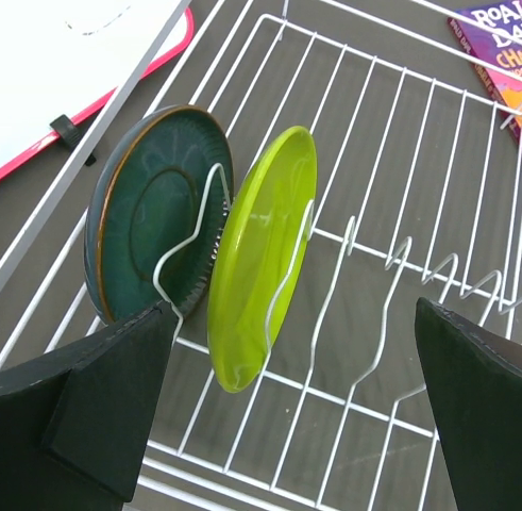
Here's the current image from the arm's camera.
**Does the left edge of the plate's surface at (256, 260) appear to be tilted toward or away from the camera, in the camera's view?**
Toward the camera

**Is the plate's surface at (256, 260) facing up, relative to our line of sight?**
Nope

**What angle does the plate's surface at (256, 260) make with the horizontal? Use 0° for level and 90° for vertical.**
74°

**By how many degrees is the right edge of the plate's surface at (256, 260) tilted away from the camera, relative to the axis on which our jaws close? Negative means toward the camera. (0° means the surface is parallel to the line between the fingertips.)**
72

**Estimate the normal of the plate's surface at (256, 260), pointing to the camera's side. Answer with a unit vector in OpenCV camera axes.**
[0.93, 0.23, -0.29]

